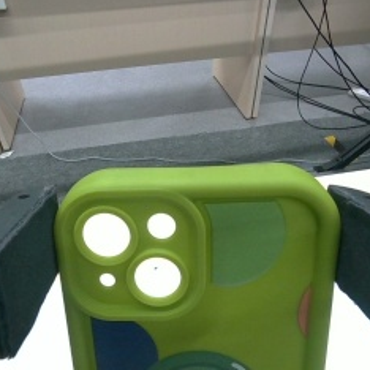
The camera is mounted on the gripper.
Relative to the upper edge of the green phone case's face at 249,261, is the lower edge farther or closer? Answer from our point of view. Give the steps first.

Normal (right, down, forward): (0.05, 0.22, -0.98)
Result: Farther

